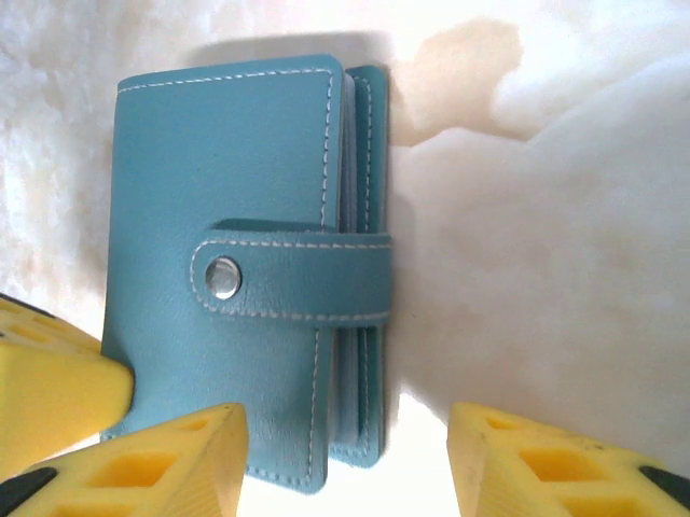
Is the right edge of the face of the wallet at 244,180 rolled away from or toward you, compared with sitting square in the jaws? Toward.
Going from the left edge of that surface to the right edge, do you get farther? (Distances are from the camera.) Nope.
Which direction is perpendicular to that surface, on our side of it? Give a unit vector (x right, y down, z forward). x=-0.40, y=0.00, z=-0.92
